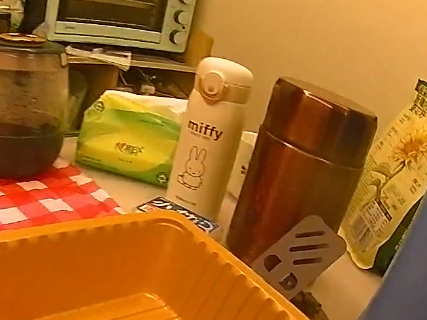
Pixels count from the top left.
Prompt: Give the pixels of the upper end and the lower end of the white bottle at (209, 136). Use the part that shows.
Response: (224, 59) and (192, 214)

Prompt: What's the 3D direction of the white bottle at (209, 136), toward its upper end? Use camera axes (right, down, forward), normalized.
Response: [0.22, -0.93, -0.30]

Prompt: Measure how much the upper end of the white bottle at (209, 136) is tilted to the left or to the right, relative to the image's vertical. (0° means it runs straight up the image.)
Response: 12° right

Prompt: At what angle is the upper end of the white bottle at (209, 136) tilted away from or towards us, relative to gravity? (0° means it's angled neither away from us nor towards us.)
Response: 0°

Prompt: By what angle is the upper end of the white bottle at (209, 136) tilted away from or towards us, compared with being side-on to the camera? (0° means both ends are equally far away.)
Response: 15° towards

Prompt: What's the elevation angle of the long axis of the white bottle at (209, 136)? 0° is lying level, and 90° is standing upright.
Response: 87°

